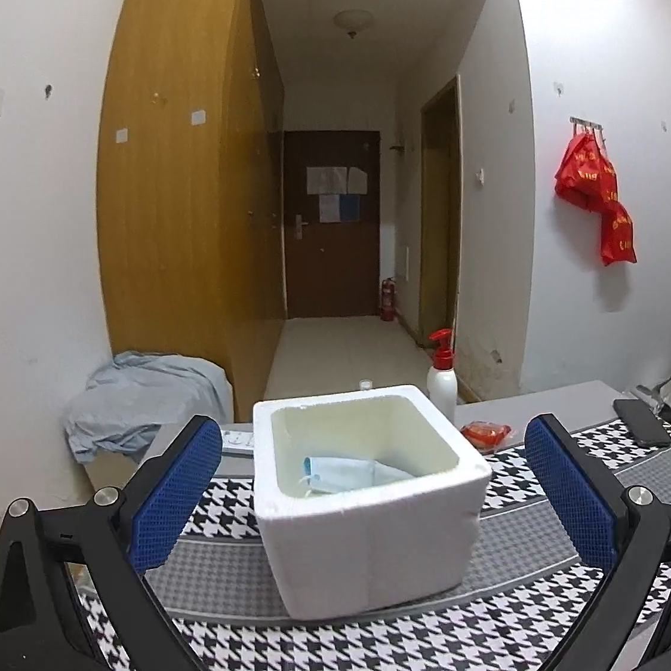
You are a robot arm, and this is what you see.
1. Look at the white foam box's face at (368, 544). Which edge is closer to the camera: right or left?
the left edge
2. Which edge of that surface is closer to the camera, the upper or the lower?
the upper edge
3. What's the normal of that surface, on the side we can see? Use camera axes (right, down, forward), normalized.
x=0.20, y=0.29, z=-0.94
